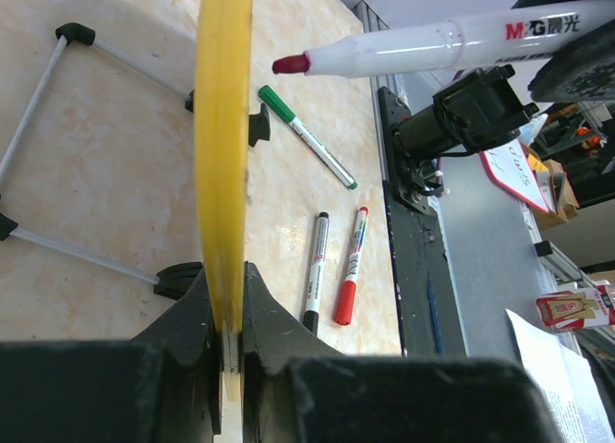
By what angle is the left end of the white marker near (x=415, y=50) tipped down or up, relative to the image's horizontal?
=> 7 deg down
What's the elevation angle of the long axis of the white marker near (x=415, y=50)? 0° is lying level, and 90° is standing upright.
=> 39 deg
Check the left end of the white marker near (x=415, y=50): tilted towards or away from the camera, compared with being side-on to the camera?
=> towards
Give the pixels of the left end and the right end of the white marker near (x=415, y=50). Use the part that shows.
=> (x=272, y=66) and (x=612, y=26)
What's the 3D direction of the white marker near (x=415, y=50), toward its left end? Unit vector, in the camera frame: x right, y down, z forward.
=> x=-0.97, y=0.13, z=-0.21
